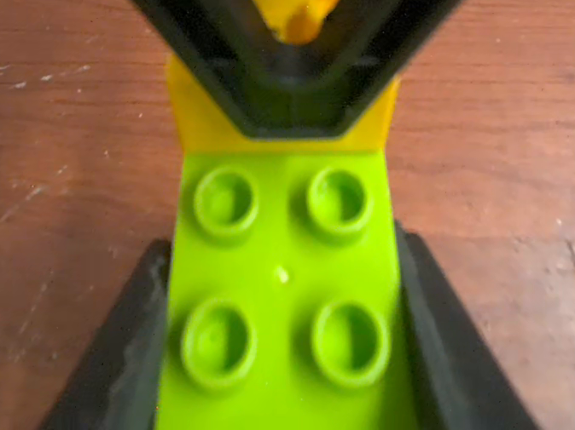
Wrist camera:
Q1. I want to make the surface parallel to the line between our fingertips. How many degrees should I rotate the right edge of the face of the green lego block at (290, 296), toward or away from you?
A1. Turn it away from me by 1°.

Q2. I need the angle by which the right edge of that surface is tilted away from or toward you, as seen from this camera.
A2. Toward me by 1°.

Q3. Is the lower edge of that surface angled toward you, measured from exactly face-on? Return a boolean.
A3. True

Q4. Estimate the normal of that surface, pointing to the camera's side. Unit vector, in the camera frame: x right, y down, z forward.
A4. x=-0.02, y=-0.29, z=-0.96

